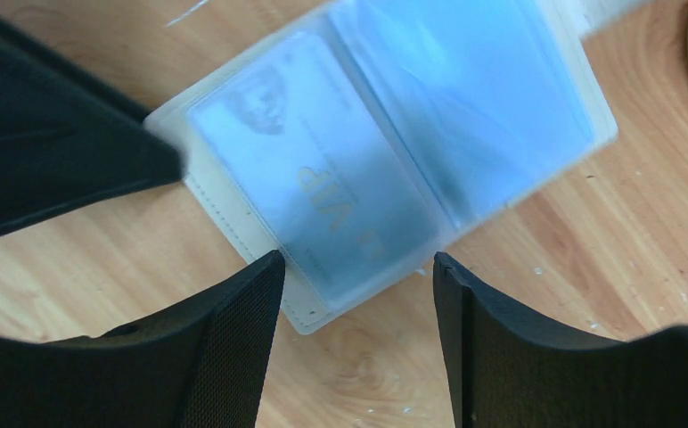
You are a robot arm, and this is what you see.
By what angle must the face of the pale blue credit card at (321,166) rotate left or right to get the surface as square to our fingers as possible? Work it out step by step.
Normal (right, down, forward): [0.00, 0.17, -0.99]
Fingers: [0.05, -0.77, 0.64]
Result: turn it left by 6 deg
